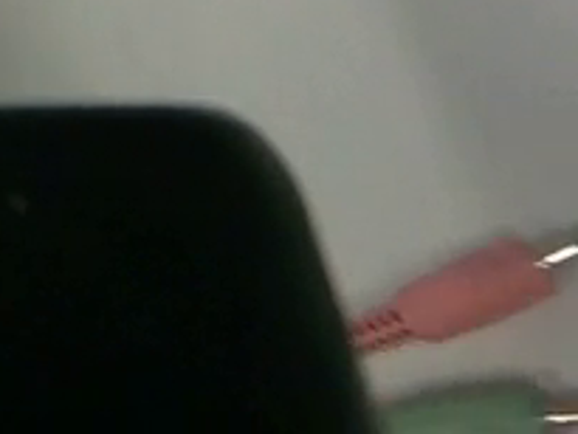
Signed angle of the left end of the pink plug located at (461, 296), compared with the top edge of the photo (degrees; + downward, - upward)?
25
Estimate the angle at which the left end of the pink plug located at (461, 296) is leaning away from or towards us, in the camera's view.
15 degrees away
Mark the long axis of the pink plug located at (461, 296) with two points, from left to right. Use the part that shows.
(355, 345) and (575, 244)
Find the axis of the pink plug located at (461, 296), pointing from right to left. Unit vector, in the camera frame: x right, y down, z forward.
x=-0.80, y=0.51, z=0.32
